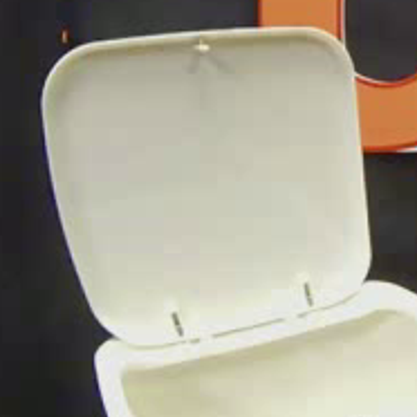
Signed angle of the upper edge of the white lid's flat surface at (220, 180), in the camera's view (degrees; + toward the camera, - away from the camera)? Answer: 16
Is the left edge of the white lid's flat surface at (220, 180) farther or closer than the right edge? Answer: Closer
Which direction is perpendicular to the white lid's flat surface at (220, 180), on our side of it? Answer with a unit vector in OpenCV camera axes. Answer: [0.23, 0.30, -0.93]
